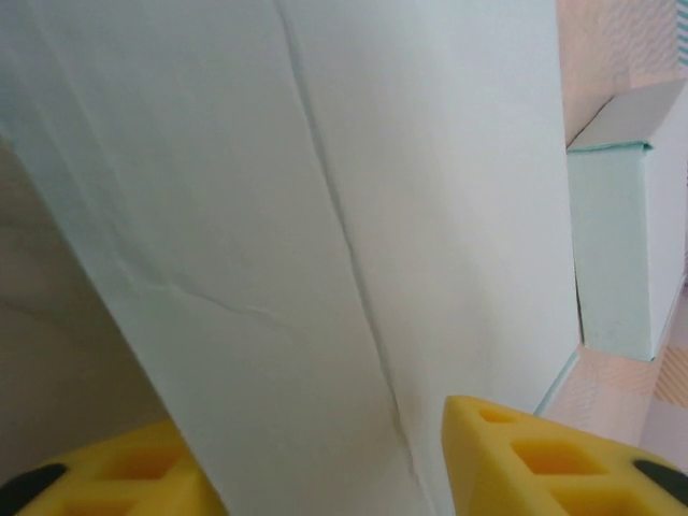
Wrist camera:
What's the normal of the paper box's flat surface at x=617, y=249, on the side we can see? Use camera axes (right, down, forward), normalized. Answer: (-0.62, 0.54, -0.57)
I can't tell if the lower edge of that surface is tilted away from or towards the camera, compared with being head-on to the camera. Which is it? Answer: Away.
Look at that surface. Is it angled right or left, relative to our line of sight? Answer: Left.
